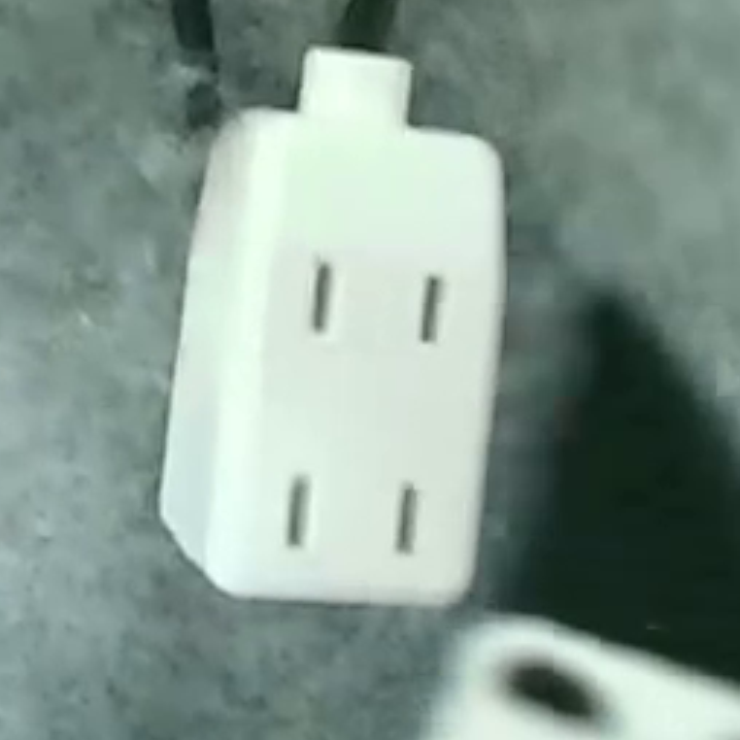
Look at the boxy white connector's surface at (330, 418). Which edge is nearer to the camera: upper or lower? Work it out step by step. Normal (right, down, forward): x=0.32, y=0.24, z=-0.92
Result: Upper.
